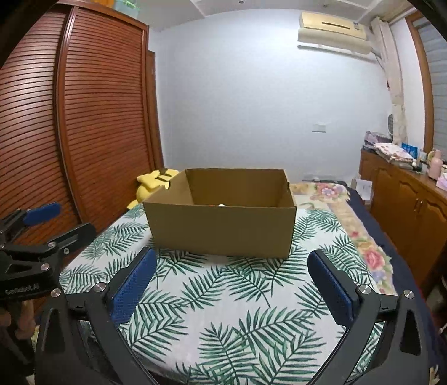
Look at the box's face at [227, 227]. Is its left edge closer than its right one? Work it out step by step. Normal (right, down, forward): x=-0.20, y=0.44, z=-0.88
Result: No
